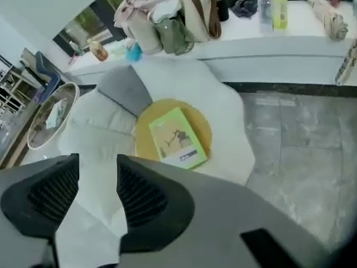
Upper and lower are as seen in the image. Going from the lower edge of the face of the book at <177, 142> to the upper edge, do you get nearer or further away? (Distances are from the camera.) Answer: further away
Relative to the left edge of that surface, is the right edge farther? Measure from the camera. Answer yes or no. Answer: no
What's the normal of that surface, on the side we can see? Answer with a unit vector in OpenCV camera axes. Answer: (-0.28, -0.22, -0.93)
